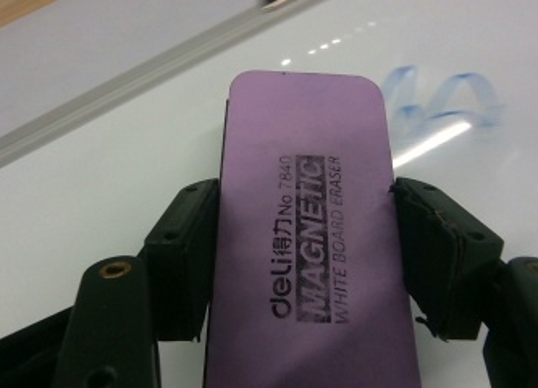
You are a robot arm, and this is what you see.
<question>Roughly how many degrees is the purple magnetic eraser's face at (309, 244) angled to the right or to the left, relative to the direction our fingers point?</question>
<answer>4° right</answer>
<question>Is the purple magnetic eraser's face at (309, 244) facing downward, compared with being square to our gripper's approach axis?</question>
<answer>no</answer>
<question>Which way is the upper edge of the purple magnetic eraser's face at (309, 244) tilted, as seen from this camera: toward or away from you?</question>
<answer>away</answer>
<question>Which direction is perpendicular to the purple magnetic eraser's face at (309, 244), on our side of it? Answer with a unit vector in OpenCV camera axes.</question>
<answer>x=0.04, y=-0.39, z=-0.92</answer>
